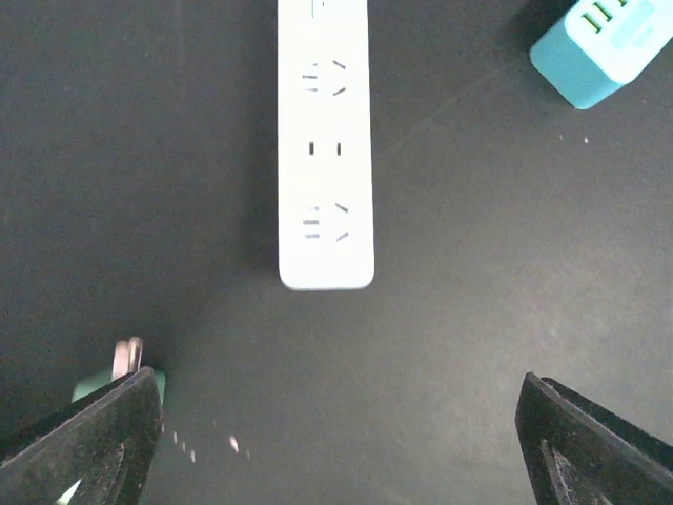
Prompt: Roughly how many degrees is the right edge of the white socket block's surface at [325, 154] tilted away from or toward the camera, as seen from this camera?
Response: Away from the camera by 6°

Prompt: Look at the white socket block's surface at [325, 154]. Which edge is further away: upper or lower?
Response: The upper edge

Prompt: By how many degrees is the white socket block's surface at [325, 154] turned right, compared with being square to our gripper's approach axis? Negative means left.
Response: 9

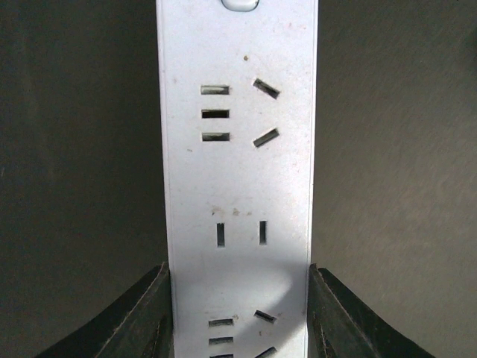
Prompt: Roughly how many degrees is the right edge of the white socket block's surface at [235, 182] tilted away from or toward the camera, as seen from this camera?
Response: Away from the camera by 6°

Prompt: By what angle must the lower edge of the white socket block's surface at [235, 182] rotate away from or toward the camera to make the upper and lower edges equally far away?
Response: Turn it toward the camera by 9°

